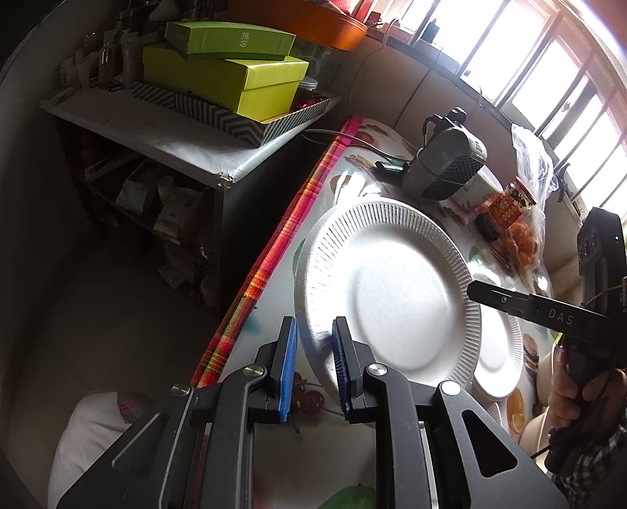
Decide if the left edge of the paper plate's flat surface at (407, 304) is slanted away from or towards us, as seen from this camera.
Towards
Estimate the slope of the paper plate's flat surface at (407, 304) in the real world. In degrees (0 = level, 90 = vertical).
9°
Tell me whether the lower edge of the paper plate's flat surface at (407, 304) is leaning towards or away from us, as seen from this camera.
Towards
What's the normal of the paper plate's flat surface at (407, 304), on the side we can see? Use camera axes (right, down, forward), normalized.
x=0.34, y=-0.40, z=-0.85
